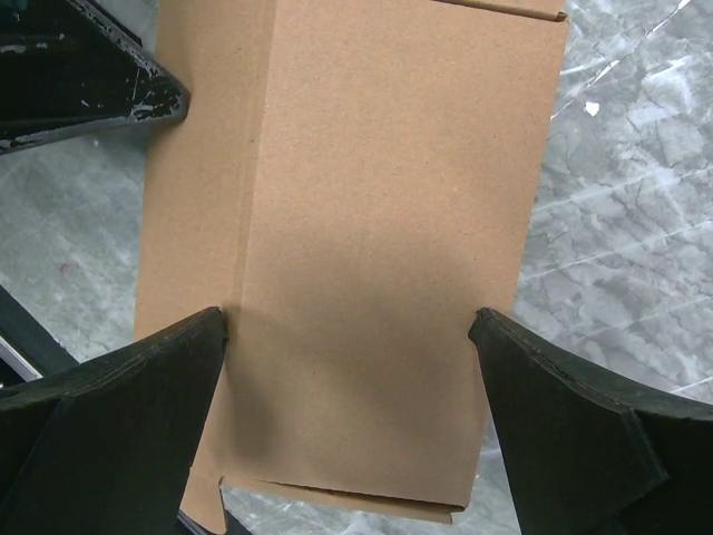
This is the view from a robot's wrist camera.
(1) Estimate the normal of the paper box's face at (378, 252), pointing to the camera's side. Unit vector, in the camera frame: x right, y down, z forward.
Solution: [0.00, 0.15, -0.99]
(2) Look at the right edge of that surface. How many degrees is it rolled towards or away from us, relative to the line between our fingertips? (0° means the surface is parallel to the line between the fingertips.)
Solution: 2 degrees away
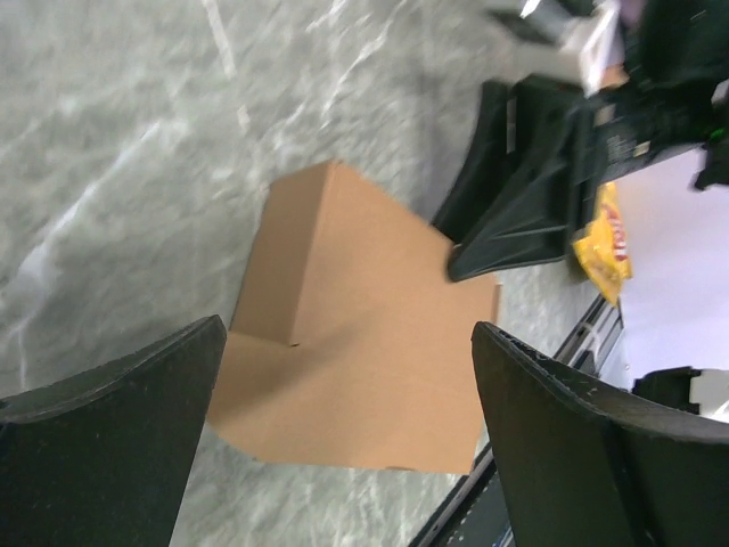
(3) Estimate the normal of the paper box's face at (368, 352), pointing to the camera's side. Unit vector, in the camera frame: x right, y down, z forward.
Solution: [0.72, -0.01, -0.69]
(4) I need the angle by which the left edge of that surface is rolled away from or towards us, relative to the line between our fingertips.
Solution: 46 degrees towards
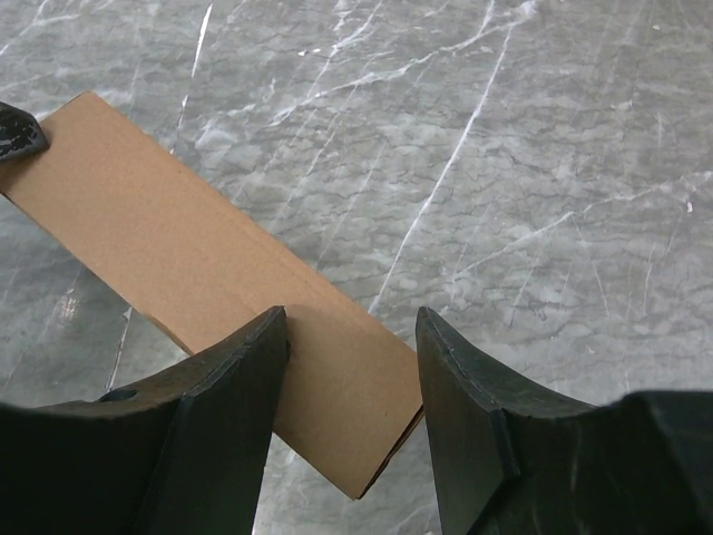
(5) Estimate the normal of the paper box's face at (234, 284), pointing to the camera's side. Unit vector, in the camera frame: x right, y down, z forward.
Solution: [0.07, -0.32, -0.94]
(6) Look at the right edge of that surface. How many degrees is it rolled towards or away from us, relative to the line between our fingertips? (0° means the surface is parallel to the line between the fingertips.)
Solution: 6 degrees away
